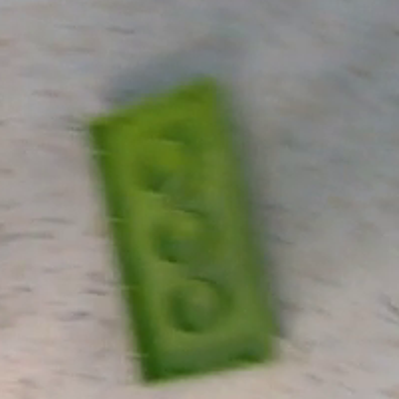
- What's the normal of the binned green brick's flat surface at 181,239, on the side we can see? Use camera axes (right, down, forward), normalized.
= x=-0.33, y=-0.02, z=-0.94
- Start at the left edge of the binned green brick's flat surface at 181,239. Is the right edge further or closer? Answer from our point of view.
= closer
